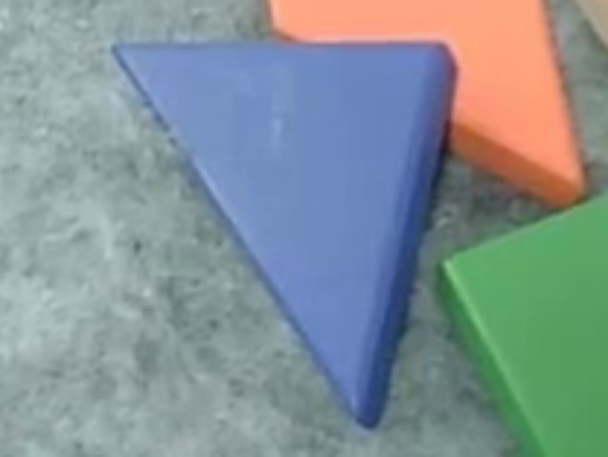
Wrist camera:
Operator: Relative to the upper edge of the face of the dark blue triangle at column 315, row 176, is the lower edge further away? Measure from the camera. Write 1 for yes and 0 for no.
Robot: 0
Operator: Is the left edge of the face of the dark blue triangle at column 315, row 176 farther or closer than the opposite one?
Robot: Farther.
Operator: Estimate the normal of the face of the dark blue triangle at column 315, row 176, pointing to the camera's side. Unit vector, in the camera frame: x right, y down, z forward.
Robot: [-0.19, -0.39, -0.90]
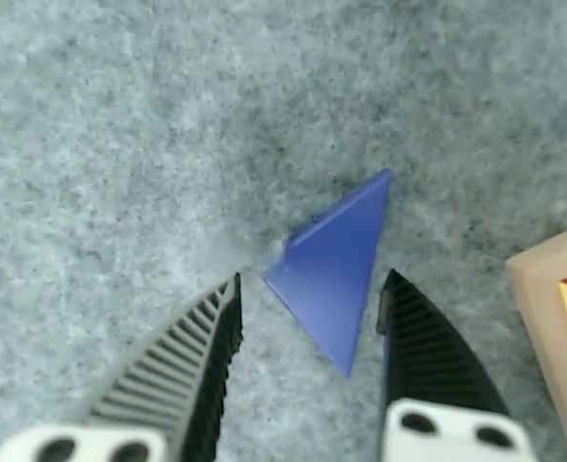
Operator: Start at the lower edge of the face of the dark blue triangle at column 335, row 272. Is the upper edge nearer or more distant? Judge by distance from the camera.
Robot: Nearer.
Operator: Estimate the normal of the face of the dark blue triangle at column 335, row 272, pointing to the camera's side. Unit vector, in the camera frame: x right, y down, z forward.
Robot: [0.03, 0.26, -0.97]
